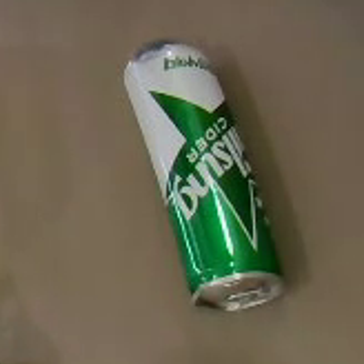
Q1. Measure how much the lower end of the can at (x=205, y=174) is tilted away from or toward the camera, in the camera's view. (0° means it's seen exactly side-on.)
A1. 22 deg toward the camera

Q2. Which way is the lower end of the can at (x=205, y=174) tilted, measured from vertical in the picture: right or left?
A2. right

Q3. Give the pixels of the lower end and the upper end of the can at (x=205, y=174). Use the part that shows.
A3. (x=240, y=309) and (x=158, y=42)

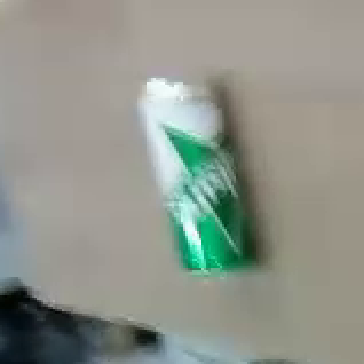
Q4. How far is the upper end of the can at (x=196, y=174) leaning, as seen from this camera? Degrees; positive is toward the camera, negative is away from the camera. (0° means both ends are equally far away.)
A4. 0

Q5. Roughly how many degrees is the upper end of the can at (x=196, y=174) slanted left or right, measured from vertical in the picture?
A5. 14 deg left

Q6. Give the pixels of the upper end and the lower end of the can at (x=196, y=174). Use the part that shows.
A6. (x=172, y=75) and (x=220, y=274)

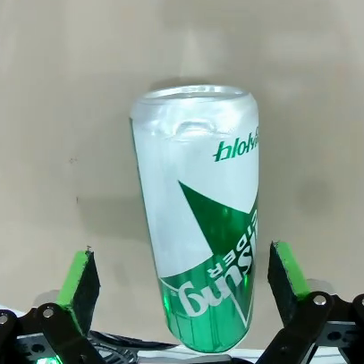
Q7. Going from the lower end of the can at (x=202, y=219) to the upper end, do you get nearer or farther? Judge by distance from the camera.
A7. nearer

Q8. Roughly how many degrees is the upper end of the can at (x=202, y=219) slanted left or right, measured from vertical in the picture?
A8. 5 deg left

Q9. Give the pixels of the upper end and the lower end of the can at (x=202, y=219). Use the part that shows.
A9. (x=190, y=85) and (x=213, y=352)

